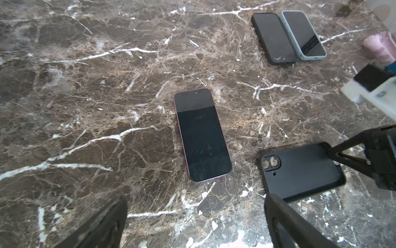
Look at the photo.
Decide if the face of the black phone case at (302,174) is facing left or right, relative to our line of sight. right
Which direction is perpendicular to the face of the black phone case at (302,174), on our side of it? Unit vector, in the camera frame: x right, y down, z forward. x=0.14, y=-0.34, z=-0.93
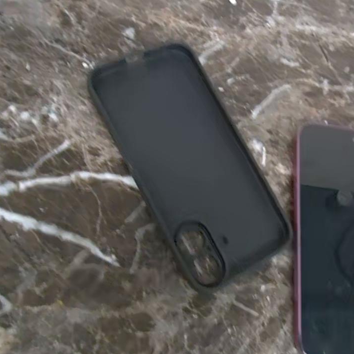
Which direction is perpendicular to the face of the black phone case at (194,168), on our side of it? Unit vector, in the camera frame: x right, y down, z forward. x=0.08, y=-0.37, z=-0.93
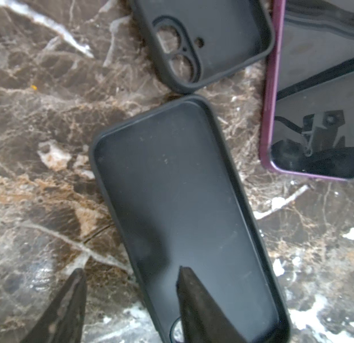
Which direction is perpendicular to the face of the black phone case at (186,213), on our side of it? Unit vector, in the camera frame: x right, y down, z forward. x=0.37, y=0.00, z=-0.93
